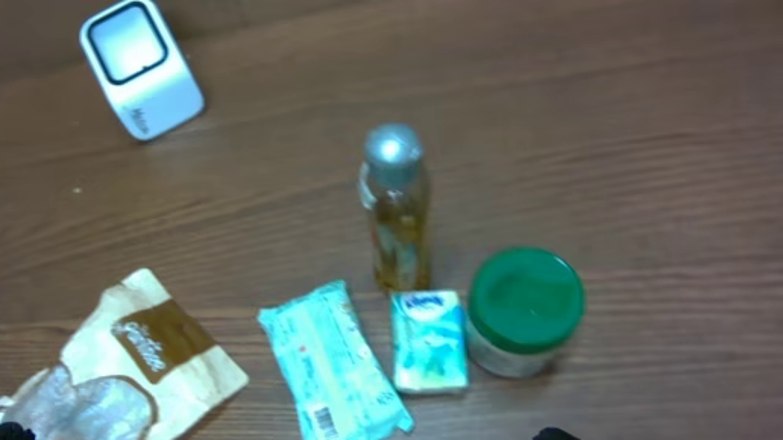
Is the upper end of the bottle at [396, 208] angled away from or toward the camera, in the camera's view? Toward.
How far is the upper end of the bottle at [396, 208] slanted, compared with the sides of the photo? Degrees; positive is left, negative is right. 4
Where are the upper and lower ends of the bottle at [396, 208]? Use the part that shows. [390, 124] and [403, 290]
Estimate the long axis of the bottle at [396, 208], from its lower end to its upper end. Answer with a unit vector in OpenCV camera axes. x=-0.07, y=-0.66, z=-0.75
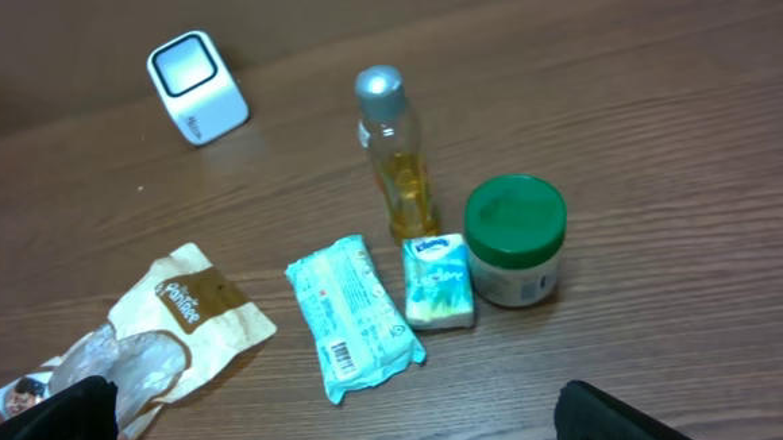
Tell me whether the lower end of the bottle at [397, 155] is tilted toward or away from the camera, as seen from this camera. Away.
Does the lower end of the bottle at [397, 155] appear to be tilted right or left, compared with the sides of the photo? Right.
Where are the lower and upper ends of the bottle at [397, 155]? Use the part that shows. [420, 238] and [373, 66]
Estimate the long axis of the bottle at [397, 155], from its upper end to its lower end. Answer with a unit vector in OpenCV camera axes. x=0.23, y=0.69, z=0.69
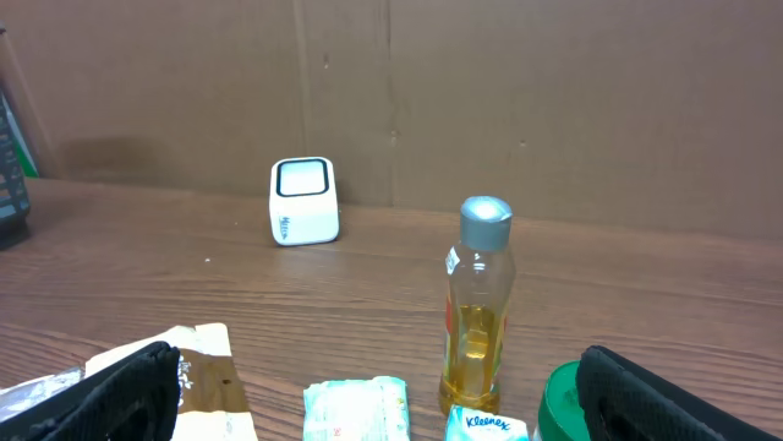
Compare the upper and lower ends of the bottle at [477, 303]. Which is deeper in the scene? Lower.
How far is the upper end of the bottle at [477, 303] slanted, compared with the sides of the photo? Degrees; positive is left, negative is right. -5
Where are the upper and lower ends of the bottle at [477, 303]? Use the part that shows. [487, 197] and [466, 419]
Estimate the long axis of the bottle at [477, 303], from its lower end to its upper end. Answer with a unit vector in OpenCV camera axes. x=0.01, y=-0.95, z=-0.30
